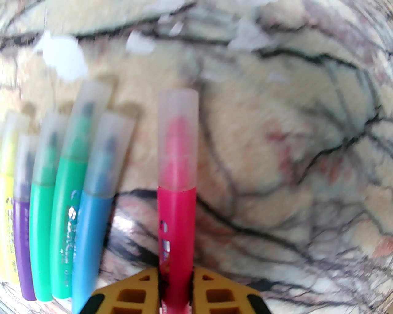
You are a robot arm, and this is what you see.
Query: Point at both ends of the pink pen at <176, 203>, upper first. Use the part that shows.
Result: <177, 88> and <175, 313>
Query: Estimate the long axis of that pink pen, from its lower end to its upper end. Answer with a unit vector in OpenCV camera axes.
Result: [0.01, -1.00, -0.07]
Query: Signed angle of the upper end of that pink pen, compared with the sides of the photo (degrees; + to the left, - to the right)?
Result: 0
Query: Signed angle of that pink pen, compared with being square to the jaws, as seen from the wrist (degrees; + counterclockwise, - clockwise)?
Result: -1
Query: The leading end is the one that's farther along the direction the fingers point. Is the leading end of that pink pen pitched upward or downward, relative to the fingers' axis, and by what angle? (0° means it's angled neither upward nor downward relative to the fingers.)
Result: 67 degrees upward.
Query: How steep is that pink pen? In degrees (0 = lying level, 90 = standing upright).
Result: 1 degree.
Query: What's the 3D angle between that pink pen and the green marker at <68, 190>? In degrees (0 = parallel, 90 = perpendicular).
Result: 17 degrees.
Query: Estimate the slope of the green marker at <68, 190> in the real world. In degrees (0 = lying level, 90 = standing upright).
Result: 3 degrees.
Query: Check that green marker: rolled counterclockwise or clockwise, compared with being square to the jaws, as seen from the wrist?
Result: Clockwise.
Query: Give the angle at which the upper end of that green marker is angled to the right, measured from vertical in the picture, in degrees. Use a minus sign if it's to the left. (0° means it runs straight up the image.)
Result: 10
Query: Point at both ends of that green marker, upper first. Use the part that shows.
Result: <98, 81> and <60, 298>
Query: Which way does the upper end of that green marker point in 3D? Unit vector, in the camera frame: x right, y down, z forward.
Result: [0.29, -0.96, -0.01]
